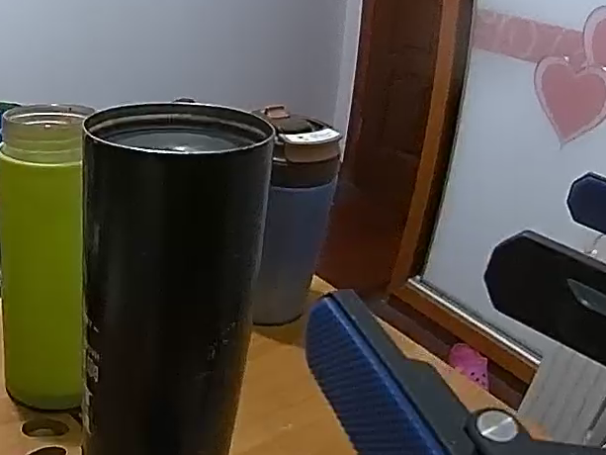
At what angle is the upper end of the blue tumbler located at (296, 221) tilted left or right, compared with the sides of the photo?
Right by 11°
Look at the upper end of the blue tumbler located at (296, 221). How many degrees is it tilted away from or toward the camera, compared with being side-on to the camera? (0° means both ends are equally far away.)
Toward by 25°
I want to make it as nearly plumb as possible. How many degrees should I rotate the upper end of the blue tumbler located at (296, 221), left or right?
Turn it left by 3°
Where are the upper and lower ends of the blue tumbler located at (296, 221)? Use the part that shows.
(314, 113) and (272, 328)
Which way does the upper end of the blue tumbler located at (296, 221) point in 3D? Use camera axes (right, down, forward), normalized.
(0.18, -0.89, -0.42)
